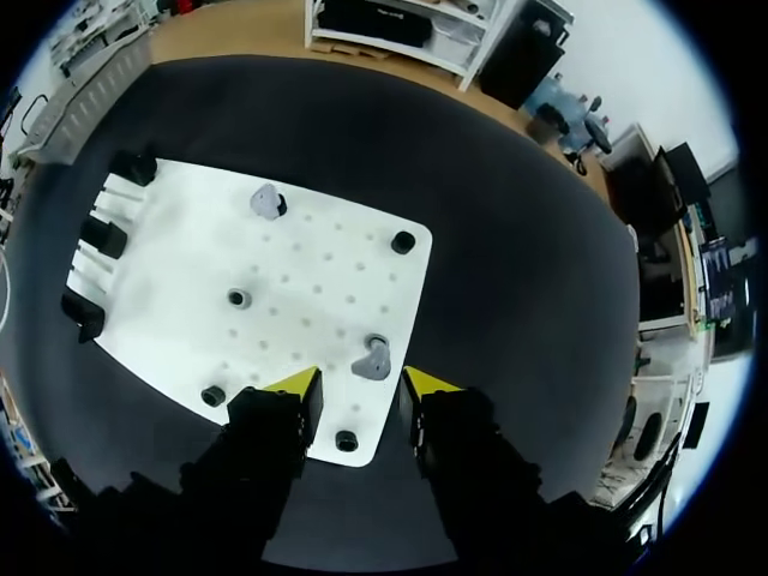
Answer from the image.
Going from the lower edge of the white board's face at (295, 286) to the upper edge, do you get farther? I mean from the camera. yes
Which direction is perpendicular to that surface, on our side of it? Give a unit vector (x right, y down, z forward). x=0.22, y=-0.17, z=-0.96
